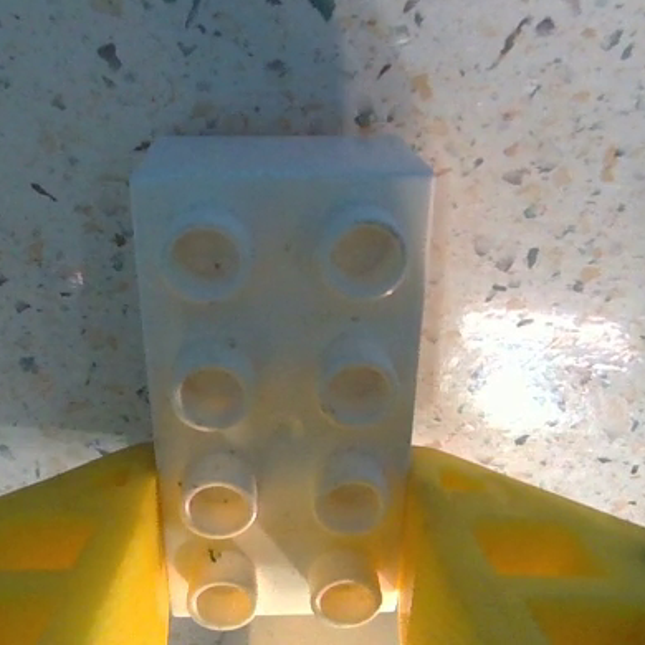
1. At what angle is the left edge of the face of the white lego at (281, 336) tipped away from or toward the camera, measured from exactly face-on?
toward the camera by 2°
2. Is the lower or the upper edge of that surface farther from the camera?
the lower edge
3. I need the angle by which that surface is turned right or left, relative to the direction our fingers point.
right by 2°
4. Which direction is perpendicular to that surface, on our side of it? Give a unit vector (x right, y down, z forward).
x=0.09, y=0.46, z=-0.88
